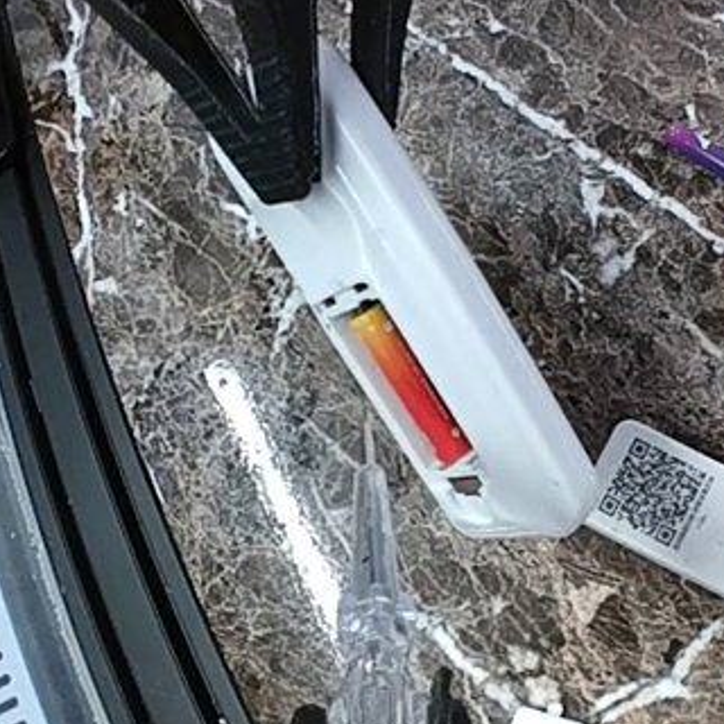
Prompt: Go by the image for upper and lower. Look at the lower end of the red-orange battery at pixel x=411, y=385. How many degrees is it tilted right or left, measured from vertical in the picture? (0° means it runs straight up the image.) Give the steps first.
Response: Ends: lower x=459, y=461; upper x=362, y=309
Result: right by 33°

